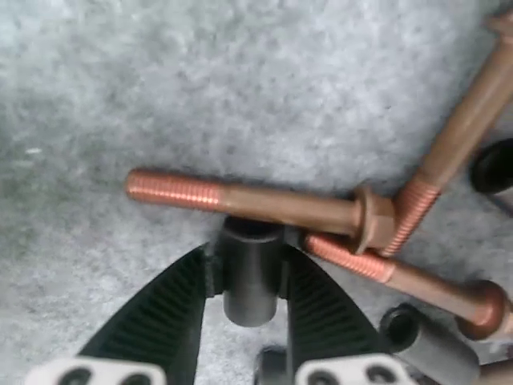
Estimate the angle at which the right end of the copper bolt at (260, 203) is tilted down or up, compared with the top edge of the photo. Down by 10°.
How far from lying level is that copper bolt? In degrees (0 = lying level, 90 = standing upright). 1°.
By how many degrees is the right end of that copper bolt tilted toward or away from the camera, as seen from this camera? Away by 6°.
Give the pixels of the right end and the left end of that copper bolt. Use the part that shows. (394, 226) and (126, 179)
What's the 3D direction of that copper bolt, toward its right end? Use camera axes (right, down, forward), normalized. x=0.98, y=0.18, z=0.07
